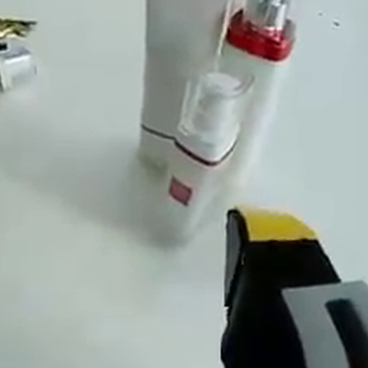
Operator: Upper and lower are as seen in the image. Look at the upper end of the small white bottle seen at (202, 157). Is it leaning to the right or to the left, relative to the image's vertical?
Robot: right
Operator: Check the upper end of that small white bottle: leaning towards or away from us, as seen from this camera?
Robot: towards
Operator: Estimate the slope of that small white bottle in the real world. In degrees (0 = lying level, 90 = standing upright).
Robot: 84°
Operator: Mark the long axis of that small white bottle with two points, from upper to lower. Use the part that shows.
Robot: (219, 71) and (177, 240)
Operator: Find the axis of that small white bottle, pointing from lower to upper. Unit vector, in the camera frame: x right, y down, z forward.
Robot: x=0.16, y=-0.70, z=-0.70
